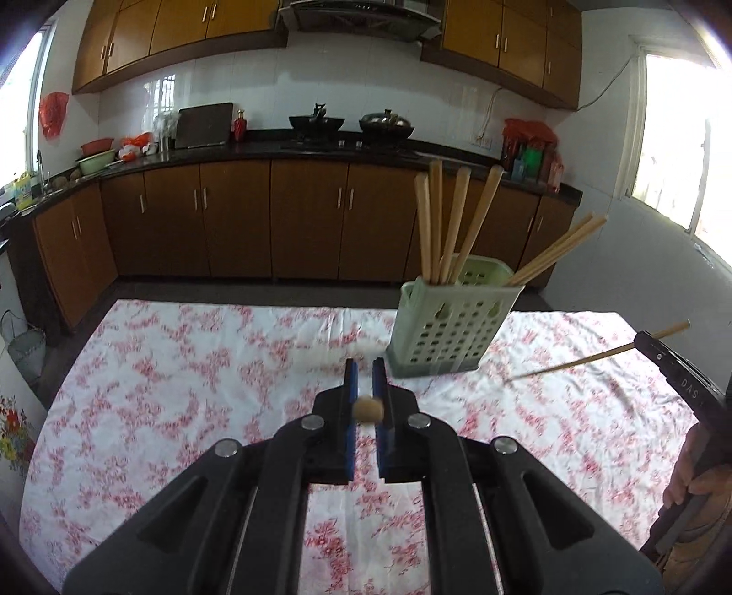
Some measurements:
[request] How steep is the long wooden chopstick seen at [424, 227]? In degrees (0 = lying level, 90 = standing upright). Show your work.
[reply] Ends: upper [420, 173]; lower [426, 282]
Axis, lower to upper (right, down, forward): (-0.20, -0.49, -0.85)
Up: (0.13, -0.82, -0.56)
Result: 58°
